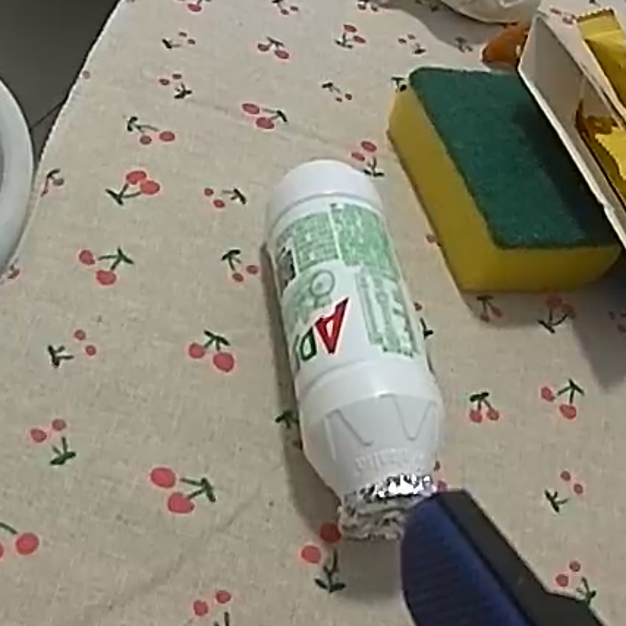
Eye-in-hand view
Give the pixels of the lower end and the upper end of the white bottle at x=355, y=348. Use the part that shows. x=394, y=534 and x=307, y=163
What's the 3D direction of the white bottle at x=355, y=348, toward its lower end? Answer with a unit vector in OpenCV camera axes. (0.18, 0.79, -0.58)
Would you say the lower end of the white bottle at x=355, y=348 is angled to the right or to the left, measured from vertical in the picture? Right
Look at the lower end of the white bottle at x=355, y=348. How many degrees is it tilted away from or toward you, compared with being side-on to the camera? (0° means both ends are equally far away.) 34° toward
